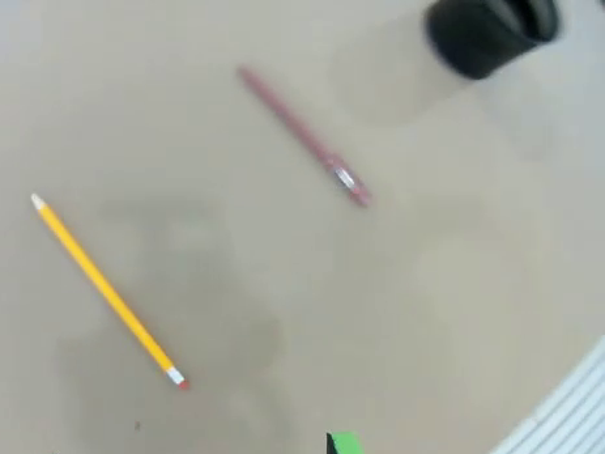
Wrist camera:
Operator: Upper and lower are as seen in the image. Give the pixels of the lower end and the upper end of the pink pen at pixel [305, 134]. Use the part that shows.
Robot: [368, 203] and [238, 69]
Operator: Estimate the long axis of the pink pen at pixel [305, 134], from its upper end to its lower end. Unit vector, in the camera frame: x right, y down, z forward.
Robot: [0.67, 0.73, 0.11]
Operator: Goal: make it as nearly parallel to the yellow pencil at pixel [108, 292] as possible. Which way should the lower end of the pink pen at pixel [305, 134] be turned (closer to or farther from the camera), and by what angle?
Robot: turn it 2 deg closer to the camera
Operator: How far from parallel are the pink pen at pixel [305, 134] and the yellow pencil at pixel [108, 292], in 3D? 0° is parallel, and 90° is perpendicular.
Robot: 6 deg
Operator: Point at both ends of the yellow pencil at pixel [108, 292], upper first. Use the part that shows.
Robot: [32, 194] and [186, 388]
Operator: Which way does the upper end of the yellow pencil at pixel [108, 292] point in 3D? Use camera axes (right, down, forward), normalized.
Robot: [-0.60, -0.80, -0.08]
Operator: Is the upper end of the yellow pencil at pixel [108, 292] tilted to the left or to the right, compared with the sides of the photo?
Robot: to the left
